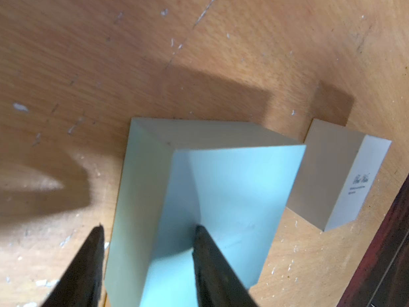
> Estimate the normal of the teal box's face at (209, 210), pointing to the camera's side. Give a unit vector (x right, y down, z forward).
(0.66, 0.41, -0.63)
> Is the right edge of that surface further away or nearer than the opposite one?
Further away.
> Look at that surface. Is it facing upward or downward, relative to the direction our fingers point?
Up.
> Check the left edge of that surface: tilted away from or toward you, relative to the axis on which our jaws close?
Toward.
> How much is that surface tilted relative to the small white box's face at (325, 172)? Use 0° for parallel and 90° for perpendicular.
85 degrees.
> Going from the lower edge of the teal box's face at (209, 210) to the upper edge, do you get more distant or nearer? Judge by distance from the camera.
Nearer.
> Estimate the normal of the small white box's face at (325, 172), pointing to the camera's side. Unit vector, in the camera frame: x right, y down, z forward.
(-0.63, 0.04, -0.77)
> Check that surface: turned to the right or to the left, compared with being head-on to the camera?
Left.
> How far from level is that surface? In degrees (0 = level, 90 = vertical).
86 degrees.
